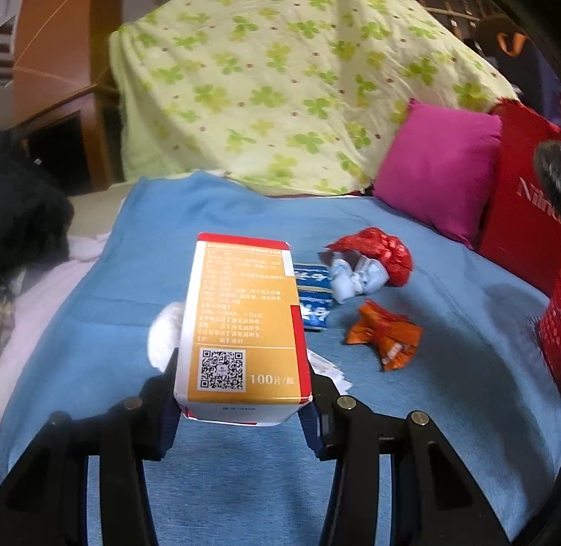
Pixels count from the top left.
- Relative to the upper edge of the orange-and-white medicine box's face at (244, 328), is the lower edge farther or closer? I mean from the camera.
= Closer.
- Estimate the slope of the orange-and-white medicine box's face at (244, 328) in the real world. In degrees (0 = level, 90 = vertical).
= 20 degrees.
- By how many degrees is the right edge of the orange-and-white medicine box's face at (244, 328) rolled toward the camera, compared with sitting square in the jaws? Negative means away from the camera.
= -4
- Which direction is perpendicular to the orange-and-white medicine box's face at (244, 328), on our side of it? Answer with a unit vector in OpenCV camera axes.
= (0.21, -0.65, -0.73)
